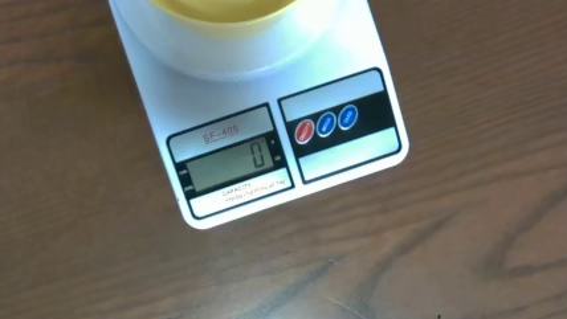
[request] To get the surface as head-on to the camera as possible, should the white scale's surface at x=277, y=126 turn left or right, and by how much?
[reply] turn it 6° left
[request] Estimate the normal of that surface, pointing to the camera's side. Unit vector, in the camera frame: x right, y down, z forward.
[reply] (0.12, -0.05, -0.99)
